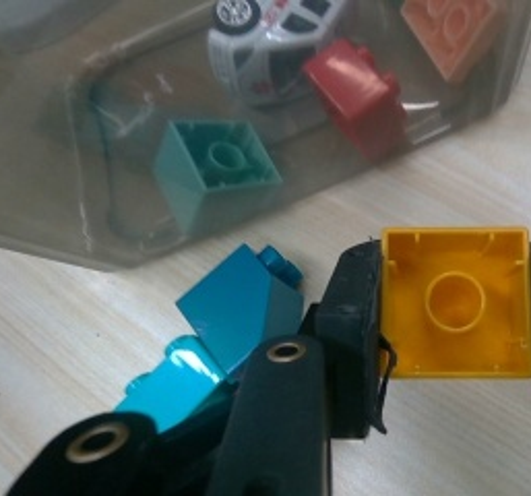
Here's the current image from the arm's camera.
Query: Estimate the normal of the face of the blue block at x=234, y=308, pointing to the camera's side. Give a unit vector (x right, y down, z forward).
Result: (-0.38, -0.33, -0.86)
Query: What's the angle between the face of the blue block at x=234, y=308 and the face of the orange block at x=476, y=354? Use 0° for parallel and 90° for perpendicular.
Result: 3 degrees
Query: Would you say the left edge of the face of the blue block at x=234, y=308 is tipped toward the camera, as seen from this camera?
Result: no
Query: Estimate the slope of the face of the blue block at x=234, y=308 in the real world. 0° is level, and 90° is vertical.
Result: 1 degree
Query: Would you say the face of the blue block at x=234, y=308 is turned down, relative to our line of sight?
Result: no
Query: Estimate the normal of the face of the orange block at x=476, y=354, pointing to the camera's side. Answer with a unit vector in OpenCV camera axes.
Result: (-0.33, -0.30, -0.89)
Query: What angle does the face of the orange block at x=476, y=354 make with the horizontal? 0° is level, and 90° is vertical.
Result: 5 degrees
